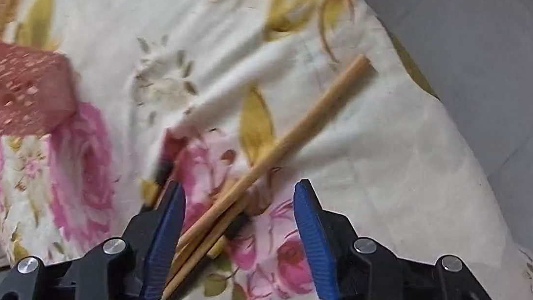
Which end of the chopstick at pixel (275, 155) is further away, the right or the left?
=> The left end.
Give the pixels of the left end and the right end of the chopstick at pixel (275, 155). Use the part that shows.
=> (175, 246) and (369, 59)
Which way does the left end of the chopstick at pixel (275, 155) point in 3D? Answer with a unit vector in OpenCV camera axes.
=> x=-0.68, y=0.67, z=0.29
